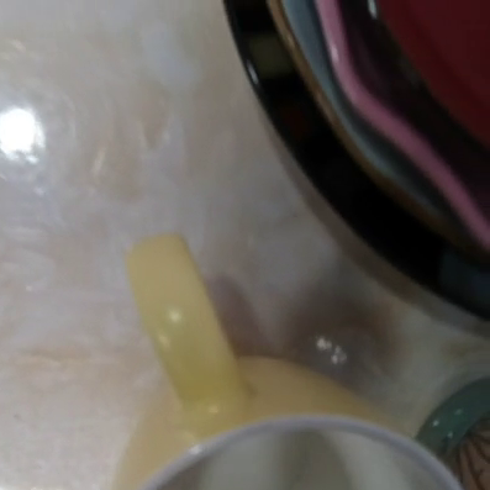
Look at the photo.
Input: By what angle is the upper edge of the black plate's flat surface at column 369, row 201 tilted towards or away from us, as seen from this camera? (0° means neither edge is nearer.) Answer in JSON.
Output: {"direction": "towards", "degrees": 1}
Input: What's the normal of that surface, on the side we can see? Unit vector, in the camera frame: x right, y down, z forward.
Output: (0.06, 0.09, -0.99)
